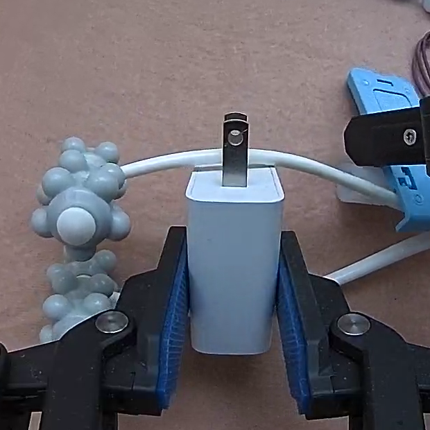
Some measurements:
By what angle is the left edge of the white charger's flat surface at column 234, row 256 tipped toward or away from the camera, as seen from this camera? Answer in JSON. {"direction": "away", "degrees": 4}
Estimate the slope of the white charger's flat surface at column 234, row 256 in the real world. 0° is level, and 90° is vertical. 29 degrees
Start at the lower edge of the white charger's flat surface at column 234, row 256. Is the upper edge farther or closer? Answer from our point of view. Closer
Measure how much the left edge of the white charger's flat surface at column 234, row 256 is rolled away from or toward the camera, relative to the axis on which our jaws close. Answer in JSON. {"direction": "away", "degrees": 5}
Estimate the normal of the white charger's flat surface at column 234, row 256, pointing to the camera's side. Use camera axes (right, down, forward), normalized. (-0.11, 0.20, -0.97)
